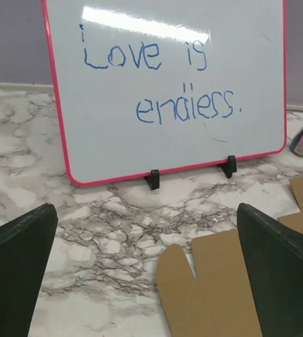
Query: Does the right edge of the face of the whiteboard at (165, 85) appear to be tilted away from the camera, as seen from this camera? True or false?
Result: True
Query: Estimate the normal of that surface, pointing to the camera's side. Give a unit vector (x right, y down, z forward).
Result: (0.36, 0.14, -0.92)
